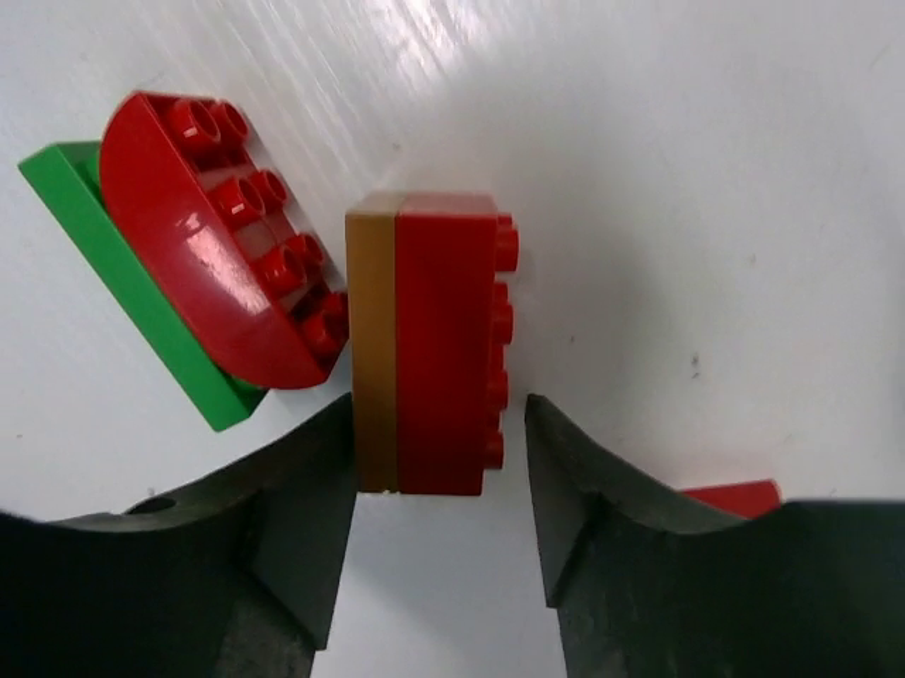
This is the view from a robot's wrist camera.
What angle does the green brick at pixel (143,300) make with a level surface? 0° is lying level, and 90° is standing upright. 1°.
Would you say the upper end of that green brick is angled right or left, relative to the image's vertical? Left.
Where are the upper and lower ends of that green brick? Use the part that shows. (33,152) and (235,425)
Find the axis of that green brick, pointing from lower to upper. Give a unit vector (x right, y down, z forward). x=-0.45, y=-0.83, z=-0.34
